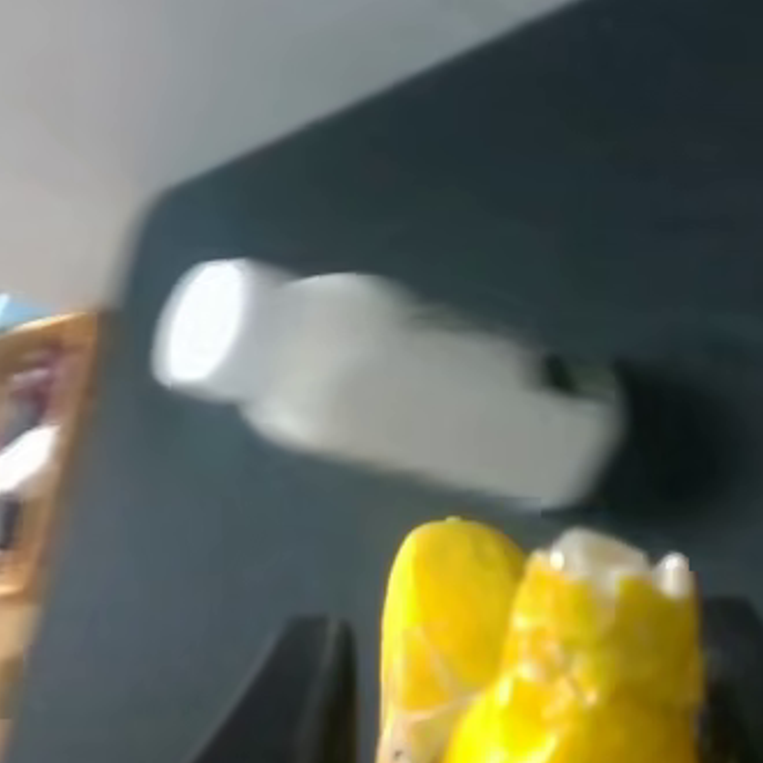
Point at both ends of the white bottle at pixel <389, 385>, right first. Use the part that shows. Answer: <613, 457> and <162, 313>
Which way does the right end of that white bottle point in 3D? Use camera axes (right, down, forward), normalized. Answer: (0.79, 0.26, 0.55)
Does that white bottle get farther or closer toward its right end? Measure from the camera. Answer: farther
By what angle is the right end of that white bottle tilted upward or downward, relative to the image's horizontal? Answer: down by 18°
